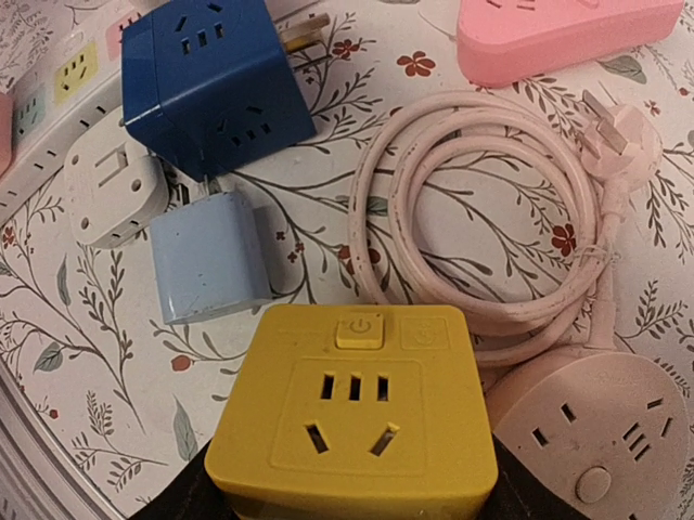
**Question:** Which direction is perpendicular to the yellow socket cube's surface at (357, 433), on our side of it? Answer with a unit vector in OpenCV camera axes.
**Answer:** x=-0.02, y=-0.81, z=-0.58

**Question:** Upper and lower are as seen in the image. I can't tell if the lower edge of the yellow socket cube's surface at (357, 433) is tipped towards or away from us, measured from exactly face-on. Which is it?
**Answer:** towards

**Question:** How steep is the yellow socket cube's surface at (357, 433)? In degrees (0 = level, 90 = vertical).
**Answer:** 47 degrees

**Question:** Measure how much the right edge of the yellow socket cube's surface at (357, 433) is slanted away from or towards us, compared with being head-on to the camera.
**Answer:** 0 degrees

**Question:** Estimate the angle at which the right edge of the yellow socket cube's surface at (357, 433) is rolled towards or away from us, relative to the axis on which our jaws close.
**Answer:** 1 degree away

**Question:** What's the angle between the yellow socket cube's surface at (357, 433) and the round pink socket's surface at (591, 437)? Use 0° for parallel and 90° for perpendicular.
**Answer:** 46 degrees

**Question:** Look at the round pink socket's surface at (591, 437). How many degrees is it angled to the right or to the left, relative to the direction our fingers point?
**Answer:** 8 degrees left

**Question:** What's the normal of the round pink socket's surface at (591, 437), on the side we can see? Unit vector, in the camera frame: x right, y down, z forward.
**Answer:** x=-0.12, y=-0.16, z=-0.98

